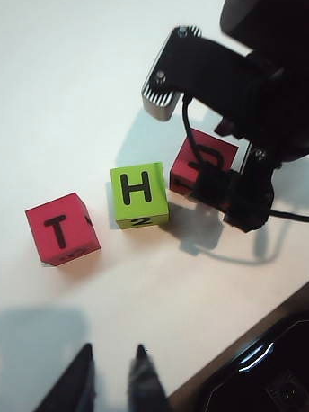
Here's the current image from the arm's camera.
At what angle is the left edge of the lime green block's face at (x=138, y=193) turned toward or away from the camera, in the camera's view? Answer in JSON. {"direction": "away", "degrees": 3}
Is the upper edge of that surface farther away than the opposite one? Yes
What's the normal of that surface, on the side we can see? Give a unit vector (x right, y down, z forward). [-0.02, -0.22, -0.98]
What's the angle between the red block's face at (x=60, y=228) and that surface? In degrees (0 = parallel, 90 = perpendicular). 1°
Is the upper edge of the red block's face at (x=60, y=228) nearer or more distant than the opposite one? More distant
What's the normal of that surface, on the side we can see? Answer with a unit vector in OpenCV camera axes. [-0.01, -0.24, -0.97]
